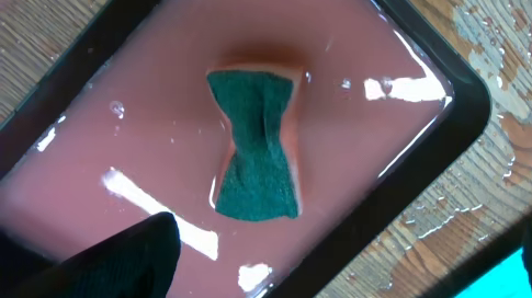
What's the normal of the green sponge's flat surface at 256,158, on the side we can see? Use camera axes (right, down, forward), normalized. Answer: [-0.09, 0.34, -0.94]
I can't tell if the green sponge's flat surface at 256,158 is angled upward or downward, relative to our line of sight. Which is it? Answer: Down
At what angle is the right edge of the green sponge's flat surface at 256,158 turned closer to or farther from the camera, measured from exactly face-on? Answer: Closer by 7 degrees
